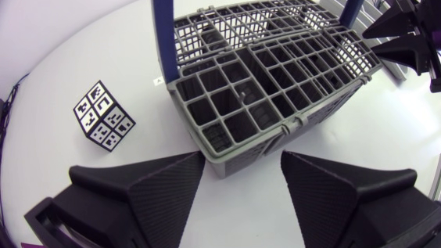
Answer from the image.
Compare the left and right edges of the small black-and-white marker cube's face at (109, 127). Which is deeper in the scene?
The right edge.
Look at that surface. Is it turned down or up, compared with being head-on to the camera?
Down.
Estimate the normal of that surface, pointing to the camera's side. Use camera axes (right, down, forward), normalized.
(0.78, 0.55, -0.28)
